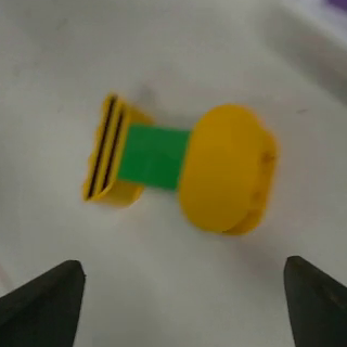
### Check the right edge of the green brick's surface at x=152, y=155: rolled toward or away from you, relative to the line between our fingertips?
toward

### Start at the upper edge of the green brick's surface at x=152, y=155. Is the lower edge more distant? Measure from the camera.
no

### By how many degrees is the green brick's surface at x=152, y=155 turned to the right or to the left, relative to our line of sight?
29° left

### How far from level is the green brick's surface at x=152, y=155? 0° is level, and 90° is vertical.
0°

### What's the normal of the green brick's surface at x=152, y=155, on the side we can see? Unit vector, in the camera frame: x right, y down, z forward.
[-0.44, -0.19, -0.88]

